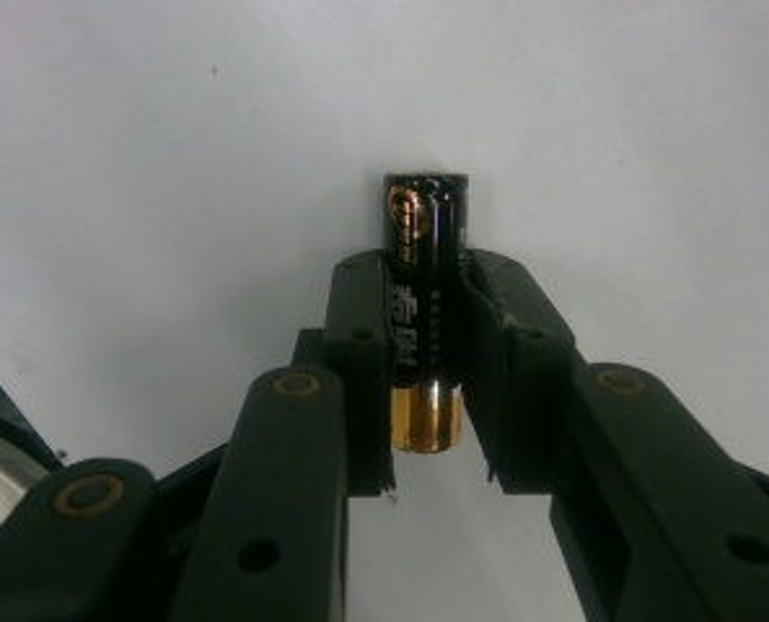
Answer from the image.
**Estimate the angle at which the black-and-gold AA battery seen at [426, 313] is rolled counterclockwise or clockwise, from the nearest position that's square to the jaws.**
2 degrees CCW

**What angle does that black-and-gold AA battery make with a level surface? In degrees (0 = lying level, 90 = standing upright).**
0 degrees

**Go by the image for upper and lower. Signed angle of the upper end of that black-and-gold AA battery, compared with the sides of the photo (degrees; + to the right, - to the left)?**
-1

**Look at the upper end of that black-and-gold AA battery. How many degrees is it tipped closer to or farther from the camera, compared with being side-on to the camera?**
17 degrees closer

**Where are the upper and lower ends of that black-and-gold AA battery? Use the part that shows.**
[424, 174] and [429, 452]

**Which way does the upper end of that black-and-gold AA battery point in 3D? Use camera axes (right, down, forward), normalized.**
x=-0.04, y=-0.96, z=-0.27

